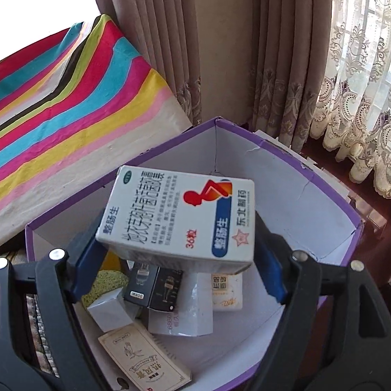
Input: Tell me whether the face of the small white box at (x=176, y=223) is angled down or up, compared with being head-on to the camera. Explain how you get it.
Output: Normal (right, down, forward): [0.00, -0.45, -0.89]
Result: Up
